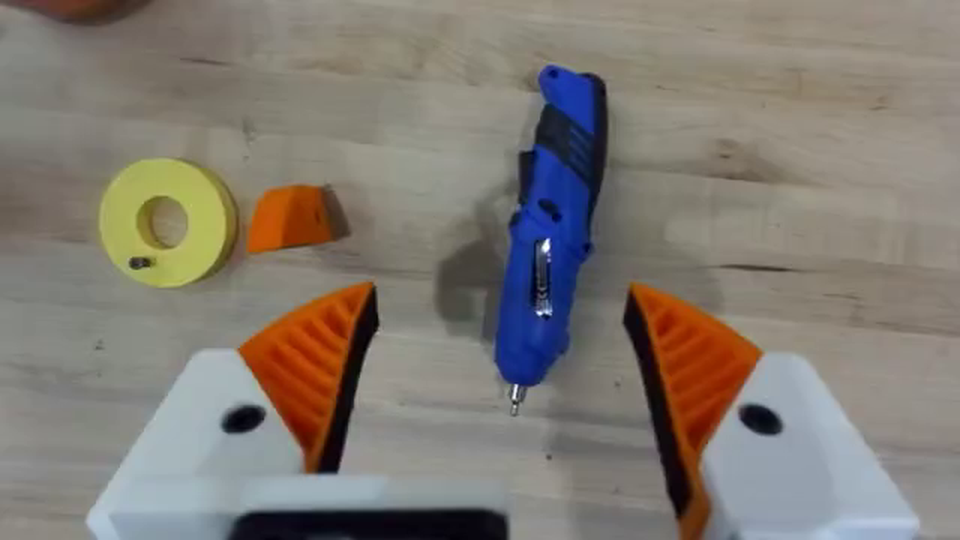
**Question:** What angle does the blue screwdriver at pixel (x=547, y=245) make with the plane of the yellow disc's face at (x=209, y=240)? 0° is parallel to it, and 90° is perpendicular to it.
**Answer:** 3°

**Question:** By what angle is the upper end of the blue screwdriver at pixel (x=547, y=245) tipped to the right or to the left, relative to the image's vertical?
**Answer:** 12° right

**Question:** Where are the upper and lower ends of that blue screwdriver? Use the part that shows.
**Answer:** (x=585, y=71) and (x=510, y=414)

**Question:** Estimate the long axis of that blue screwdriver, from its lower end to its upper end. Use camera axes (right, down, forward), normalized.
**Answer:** (0.21, -0.98, -0.05)

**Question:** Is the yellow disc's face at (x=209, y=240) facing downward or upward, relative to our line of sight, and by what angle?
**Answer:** 4° down

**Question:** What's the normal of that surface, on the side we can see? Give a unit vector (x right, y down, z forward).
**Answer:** (-0.04, 0.10, -0.99)

